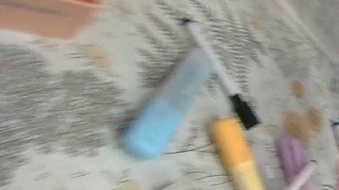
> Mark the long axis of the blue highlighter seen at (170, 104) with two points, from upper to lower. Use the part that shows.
(205, 53) and (135, 156)
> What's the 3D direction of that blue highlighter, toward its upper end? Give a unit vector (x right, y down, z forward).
[0.42, -0.61, 0.68]
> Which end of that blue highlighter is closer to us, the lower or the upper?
Lower
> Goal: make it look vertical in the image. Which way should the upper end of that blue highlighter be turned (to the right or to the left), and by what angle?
Turn it 34 degrees left
